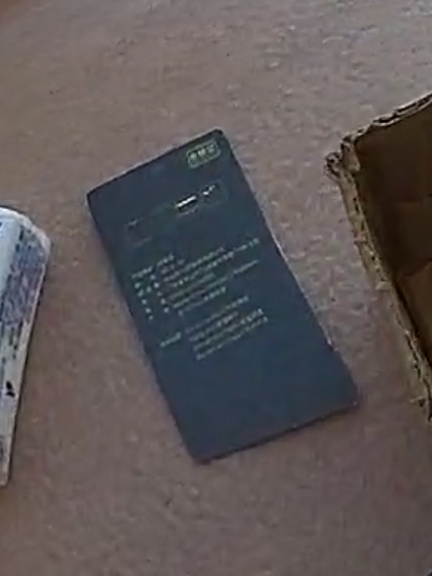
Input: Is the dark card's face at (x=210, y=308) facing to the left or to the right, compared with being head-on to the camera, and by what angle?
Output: To the left by 20°.
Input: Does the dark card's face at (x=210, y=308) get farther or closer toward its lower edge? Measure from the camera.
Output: Closer.
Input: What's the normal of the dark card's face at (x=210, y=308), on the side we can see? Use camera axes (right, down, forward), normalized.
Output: x=-0.30, y=-0.39, z=-0.87
